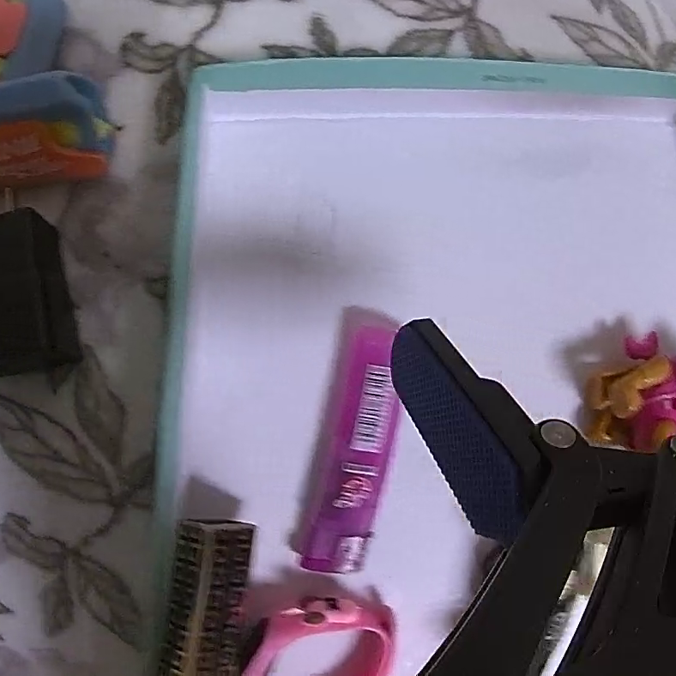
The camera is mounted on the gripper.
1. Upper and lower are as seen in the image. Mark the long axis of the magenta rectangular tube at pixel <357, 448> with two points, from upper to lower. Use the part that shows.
<373, 319> and <332, 573>
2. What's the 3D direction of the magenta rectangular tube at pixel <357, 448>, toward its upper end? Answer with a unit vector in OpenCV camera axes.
[0.08, -0.99, 0.09]
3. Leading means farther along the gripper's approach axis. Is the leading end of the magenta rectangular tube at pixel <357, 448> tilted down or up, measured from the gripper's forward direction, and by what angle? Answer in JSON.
{"direction": "up", "degrees": 53}
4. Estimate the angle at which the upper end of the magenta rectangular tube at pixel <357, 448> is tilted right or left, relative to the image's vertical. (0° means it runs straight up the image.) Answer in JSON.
{"direction": "right", "degrees": 9}
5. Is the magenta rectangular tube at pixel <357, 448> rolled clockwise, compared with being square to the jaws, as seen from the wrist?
Yes
